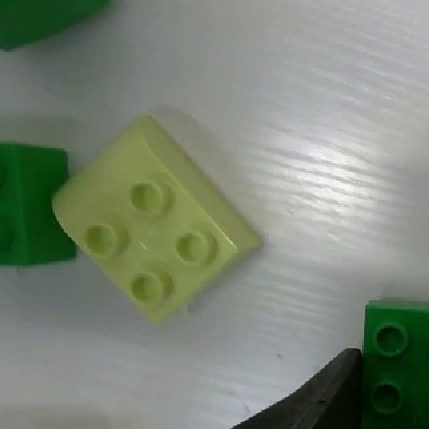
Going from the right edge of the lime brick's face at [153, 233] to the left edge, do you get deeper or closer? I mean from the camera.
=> deeper
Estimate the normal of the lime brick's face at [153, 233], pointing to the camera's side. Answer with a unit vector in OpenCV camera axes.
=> x=-0.35, y=0.02, z=-0.93
